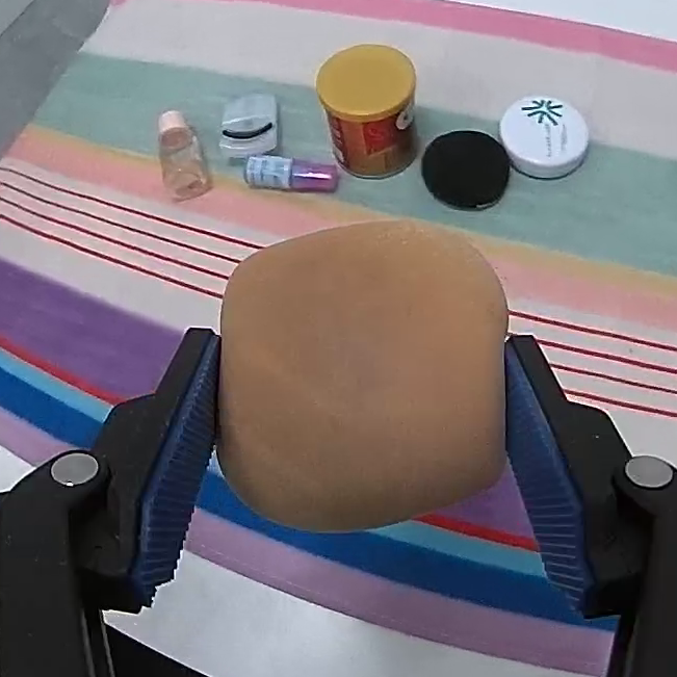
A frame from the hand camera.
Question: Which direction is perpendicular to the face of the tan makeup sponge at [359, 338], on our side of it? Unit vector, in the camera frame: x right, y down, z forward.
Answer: [-0.08, -0.36, -0.93]

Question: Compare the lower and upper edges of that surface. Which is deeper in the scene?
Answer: upper

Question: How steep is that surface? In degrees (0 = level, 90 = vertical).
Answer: 4°

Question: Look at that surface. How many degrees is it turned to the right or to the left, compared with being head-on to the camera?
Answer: left by 3°

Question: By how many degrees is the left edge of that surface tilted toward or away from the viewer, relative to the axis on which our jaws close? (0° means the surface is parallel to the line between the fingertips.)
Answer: away by 4°

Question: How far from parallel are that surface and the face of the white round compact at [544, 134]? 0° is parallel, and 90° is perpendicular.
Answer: 5°

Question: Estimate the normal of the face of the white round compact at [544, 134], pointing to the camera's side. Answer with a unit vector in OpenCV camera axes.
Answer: [-0.16, -0.33, -0.93]

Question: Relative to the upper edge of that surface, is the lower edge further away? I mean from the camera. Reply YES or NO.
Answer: NO

